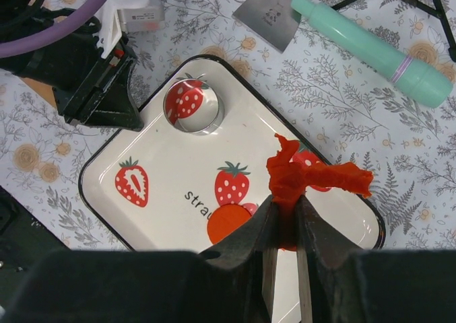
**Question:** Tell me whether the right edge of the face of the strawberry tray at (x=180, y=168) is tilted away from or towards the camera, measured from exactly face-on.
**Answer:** Towards.

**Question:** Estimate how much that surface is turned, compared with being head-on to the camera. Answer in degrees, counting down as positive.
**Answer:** -2

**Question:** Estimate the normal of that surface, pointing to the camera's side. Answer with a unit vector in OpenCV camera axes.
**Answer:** (-0.25, -0.05, -0.97)

